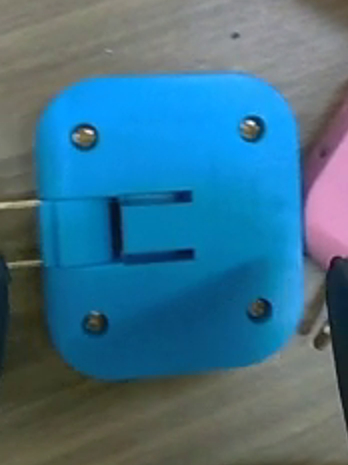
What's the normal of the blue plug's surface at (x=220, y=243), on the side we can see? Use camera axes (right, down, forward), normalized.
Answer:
(0.13, 0.14, -0.98)
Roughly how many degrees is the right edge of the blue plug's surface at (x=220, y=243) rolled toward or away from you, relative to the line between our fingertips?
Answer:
9° away from me
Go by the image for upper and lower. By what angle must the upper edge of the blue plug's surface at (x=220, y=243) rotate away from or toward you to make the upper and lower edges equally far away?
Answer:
turn it 9° away from me
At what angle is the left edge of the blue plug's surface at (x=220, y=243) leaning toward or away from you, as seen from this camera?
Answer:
11° toward me
